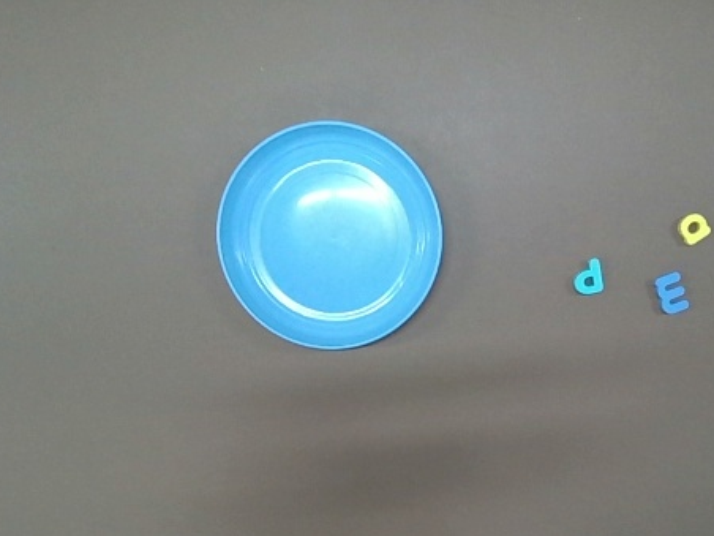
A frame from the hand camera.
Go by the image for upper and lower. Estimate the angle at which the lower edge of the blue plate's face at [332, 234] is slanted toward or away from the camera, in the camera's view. 0°.
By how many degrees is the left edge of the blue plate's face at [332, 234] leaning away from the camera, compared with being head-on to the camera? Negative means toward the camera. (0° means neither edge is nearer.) 8
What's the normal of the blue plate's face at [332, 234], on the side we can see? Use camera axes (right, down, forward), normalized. x=-0.10, y=0.05, z=-0.99
